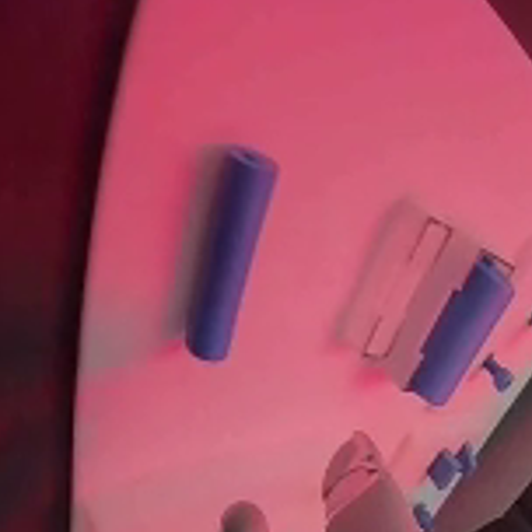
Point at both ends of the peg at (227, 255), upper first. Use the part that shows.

(258, 150) and (200, 359)

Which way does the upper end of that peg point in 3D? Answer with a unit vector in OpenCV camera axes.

[0.33, -0.87, -0.36]

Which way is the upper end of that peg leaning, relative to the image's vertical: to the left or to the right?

right

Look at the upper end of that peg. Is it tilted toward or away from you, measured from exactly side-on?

toward

